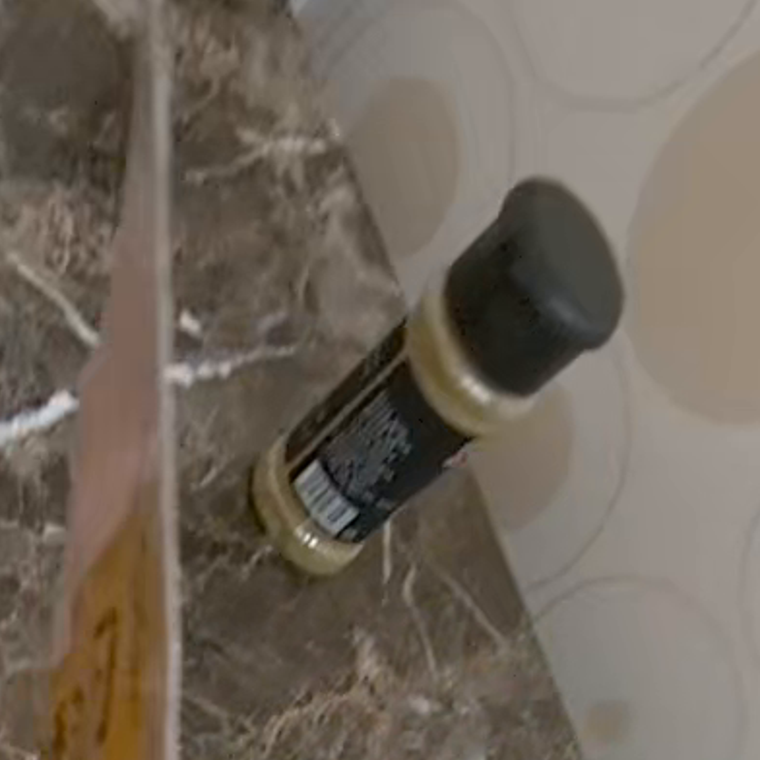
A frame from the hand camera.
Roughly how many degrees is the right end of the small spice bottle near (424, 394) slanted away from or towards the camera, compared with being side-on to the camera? 30° towards
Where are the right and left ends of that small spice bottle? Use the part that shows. (599, 227) and (271, 541)
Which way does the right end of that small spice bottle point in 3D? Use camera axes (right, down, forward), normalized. (0.66, -0.56, -0.51)
